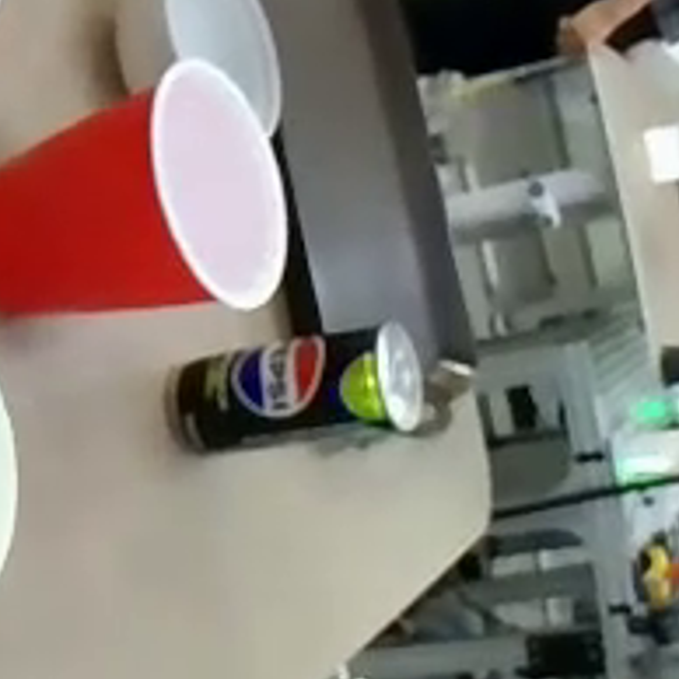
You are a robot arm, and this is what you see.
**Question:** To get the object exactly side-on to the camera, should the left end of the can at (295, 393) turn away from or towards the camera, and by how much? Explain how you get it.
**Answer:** Ends: left (169, 412); right (421, 375)
Axis, right to left (right, down, forward): [-0.92, 0.15, 0.36]
Result: turn it 24 deg towards the camera

